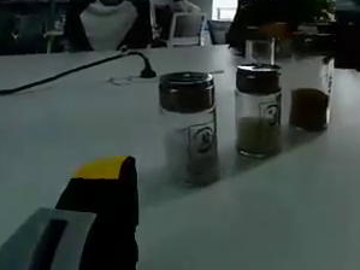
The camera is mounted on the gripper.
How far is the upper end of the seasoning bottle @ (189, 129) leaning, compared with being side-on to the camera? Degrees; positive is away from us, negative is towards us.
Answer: -23
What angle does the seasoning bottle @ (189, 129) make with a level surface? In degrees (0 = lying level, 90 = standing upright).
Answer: 88°
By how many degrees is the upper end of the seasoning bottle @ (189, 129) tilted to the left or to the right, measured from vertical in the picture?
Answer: 2° left
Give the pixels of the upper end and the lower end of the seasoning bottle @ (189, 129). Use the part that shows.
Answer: (188, 72) and (193, 185)
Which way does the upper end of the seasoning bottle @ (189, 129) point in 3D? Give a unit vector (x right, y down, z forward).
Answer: (-0.03, -0.92, -0.39)
